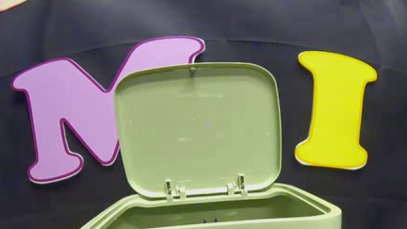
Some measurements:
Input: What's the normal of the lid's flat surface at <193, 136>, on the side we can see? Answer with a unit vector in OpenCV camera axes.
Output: (0.05, -0.13, -0.99)
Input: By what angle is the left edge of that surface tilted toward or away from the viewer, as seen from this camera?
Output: 1 degree toward the viewer.
